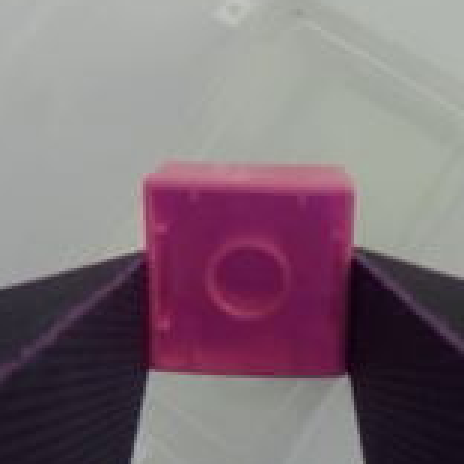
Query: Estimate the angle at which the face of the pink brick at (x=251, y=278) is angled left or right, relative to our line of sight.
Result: 3° left
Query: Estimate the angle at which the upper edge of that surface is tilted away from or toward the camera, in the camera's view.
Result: 21° toward
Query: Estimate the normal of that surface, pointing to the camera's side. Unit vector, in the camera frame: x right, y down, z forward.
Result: [-0.07, 0.29, -0.96]
